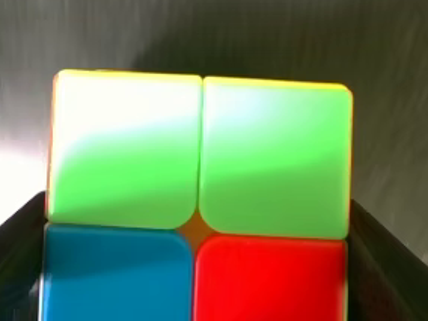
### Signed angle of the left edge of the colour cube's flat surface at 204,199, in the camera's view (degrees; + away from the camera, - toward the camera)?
-2

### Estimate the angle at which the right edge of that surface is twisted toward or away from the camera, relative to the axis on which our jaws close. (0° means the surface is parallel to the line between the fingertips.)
away by 1°

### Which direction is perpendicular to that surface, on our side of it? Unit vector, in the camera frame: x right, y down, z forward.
(0.05, 0.05, -1.00)

